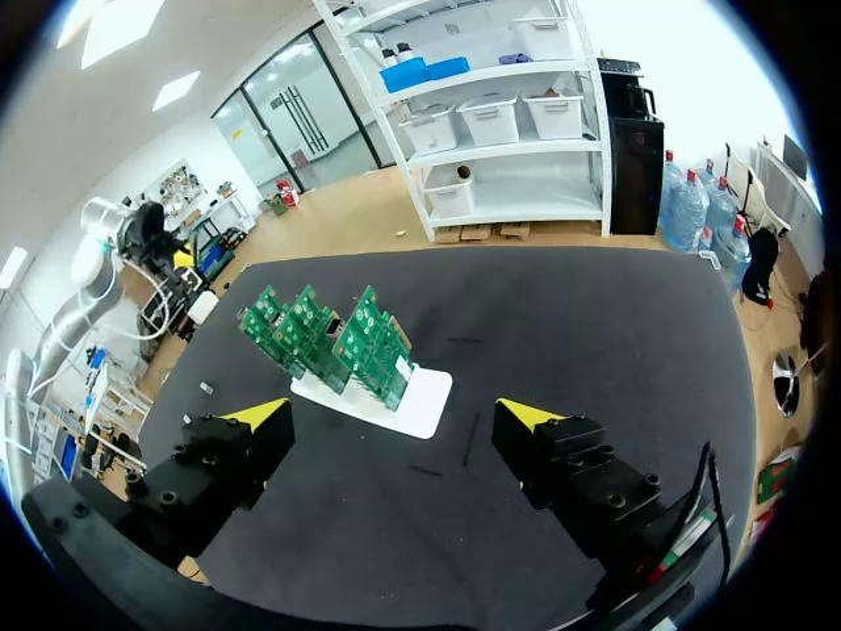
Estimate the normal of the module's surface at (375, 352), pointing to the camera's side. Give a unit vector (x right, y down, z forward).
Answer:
x=0.90, y=0.09, z=-0.44
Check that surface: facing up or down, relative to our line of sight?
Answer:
Down.
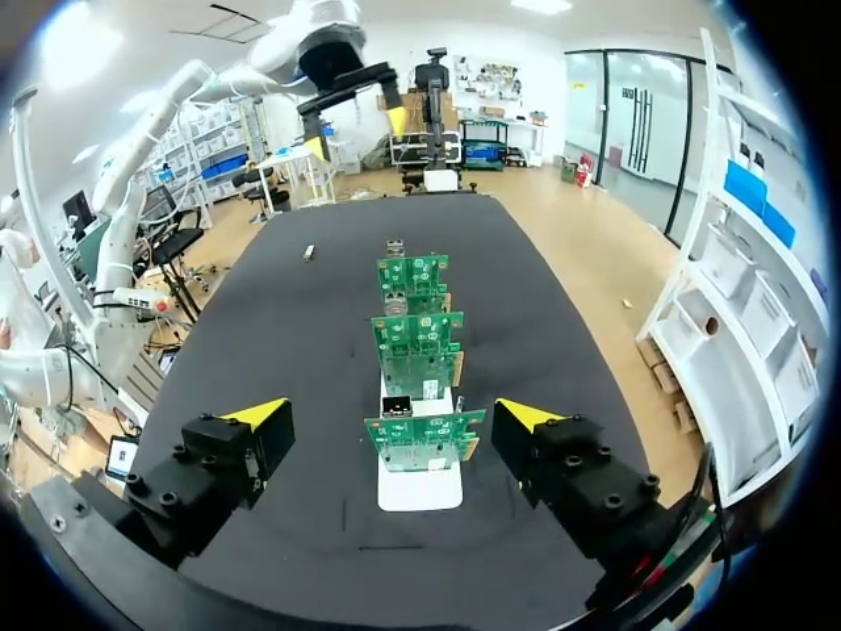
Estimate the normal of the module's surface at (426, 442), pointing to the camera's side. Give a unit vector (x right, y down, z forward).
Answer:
x=0.06, y=0.69, z=-0.72
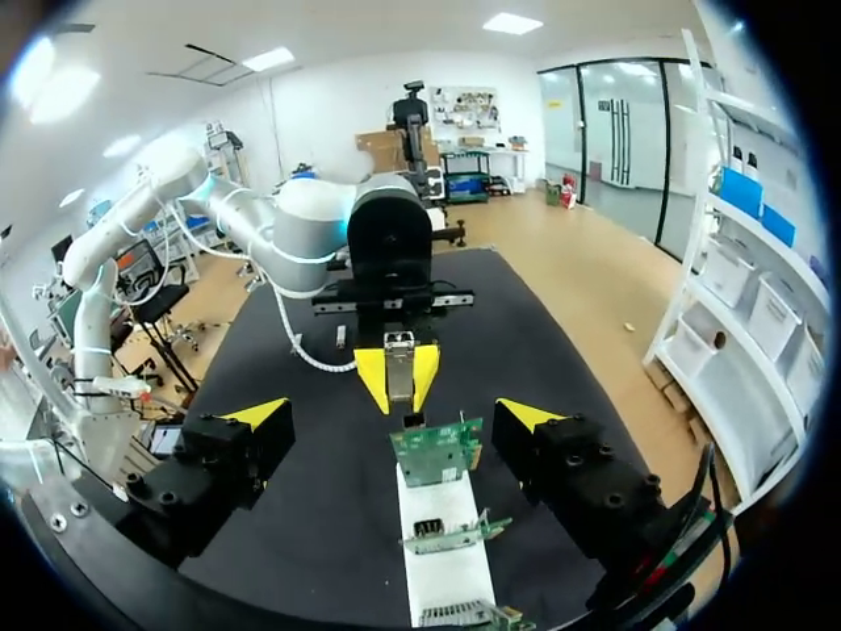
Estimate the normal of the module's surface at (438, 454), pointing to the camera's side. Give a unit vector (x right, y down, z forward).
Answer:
x=0.16, y=0.58, z=-0.80
